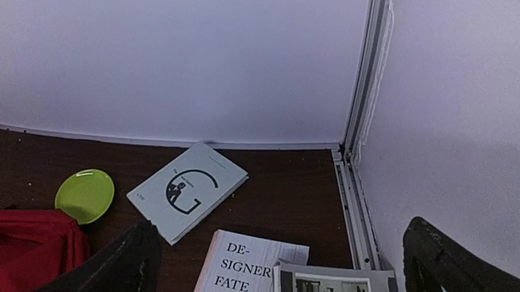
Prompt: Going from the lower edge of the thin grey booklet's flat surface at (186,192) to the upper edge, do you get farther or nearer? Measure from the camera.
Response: farther

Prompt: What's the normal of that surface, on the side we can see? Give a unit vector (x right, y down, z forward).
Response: x=-0.02, y=-0.68, z=-0.74

